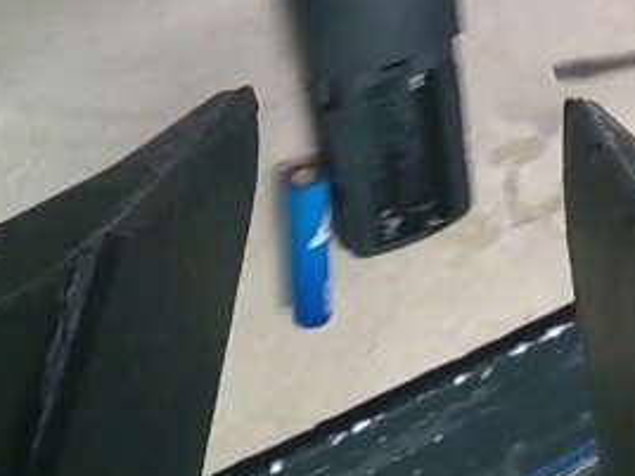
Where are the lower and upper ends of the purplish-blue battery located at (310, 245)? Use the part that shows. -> (311, 328) and (309, 166)
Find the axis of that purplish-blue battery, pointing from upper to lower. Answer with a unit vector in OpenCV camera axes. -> (0.03, 0.79, 0.61)
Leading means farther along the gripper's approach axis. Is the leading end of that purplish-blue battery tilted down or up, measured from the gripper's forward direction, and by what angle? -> up by 63 degrees
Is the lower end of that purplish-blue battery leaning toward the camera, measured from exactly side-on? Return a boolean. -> false
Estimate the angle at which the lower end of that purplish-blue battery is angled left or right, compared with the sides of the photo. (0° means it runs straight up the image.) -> right by 1 degree
